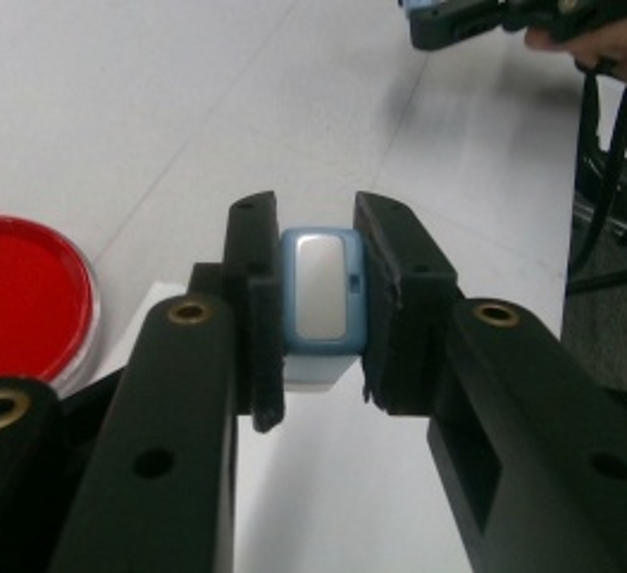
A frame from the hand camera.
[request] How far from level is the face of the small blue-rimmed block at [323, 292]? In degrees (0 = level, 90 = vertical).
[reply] 20 degrees
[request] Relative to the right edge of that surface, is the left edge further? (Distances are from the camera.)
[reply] no
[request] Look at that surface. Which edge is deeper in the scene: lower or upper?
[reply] upper
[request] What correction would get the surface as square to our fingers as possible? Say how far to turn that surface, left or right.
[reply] turn it 4 degrees left
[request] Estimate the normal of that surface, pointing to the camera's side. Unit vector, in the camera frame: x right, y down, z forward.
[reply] (0.13, -0.21, -0.97)
